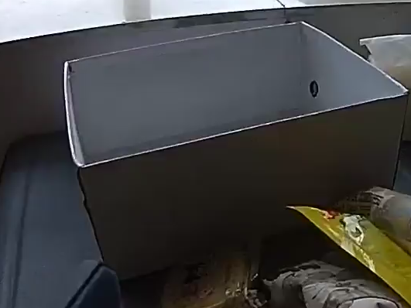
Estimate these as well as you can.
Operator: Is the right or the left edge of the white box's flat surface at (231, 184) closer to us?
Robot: The left edge.
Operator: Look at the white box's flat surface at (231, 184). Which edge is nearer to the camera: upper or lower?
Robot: The upper edge.
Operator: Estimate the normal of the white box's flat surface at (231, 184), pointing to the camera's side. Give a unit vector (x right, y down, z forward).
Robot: x=0.31, y=0.52, z=-0.79
